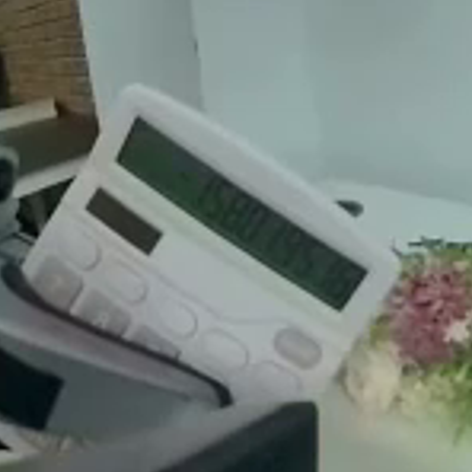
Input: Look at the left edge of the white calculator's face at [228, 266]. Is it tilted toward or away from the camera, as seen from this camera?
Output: Away from the camera
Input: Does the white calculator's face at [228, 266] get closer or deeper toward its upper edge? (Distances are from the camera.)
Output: Closer
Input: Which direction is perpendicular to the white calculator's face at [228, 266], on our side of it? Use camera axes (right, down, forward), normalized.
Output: x=-0.21, y=0.21, z=-0.96
